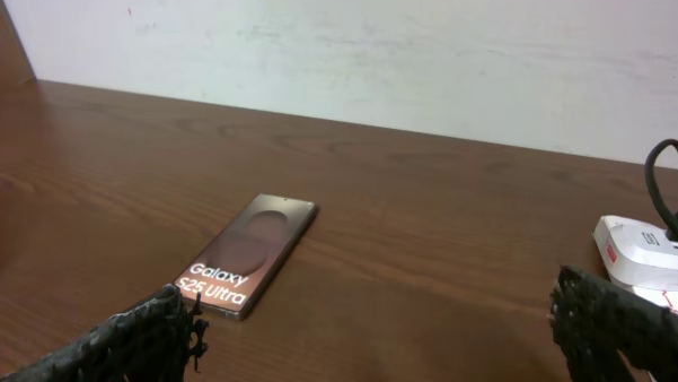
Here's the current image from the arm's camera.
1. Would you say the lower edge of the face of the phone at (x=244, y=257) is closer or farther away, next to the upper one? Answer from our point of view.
closer
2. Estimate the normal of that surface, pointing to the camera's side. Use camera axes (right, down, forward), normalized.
(-0.02, -0.84, -0.55)
